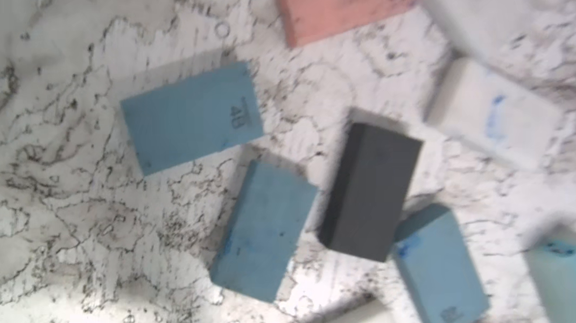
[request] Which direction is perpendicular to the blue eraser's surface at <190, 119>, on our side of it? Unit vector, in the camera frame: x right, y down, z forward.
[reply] (0.32, 0.15, -0.94)
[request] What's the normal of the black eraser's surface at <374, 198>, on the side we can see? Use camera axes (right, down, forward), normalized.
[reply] (0.34, 0.13, -0.93)
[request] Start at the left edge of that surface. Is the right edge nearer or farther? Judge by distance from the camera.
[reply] Farther
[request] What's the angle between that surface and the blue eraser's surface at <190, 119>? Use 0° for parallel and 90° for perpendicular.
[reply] 2°
